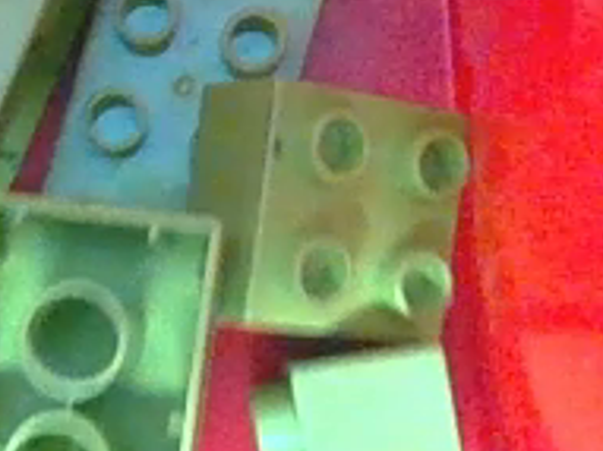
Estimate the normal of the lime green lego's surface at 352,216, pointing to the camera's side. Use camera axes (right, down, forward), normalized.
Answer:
(0.51, -0.02, -0.86)
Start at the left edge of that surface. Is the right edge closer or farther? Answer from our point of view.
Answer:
farther
